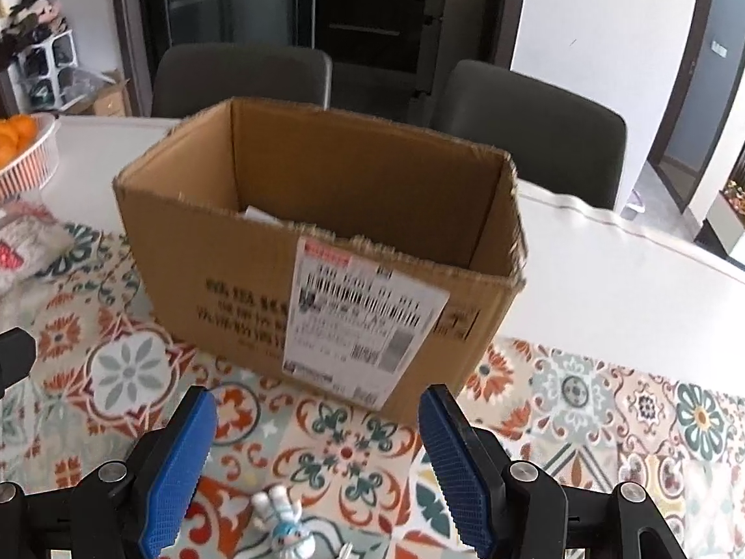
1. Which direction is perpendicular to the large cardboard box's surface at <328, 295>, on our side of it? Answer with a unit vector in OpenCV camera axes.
x=-0.28, y=0.66, z=-0.70
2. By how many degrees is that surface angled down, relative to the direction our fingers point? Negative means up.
32
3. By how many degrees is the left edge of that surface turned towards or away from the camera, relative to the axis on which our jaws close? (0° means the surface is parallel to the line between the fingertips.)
away by 22 deg
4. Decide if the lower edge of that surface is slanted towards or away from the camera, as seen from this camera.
away
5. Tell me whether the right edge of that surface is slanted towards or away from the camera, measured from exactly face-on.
towards
